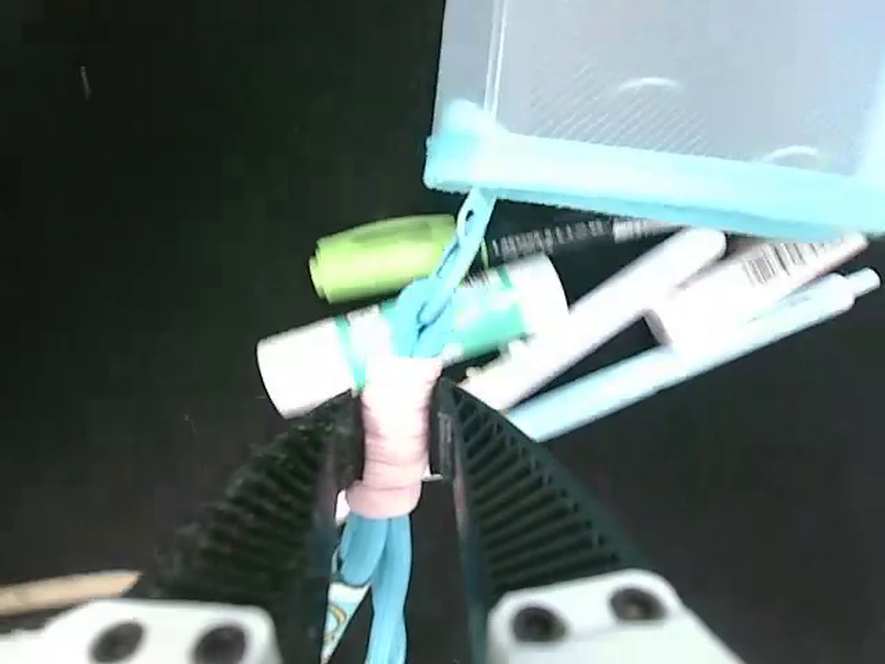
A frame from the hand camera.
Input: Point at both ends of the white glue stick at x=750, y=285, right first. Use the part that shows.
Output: x=862, y=234 and x=651, y=329
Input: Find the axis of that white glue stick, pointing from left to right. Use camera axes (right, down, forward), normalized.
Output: x=0.91, y=-0.42, z=0.00
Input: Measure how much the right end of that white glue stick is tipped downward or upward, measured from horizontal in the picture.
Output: 24° up.
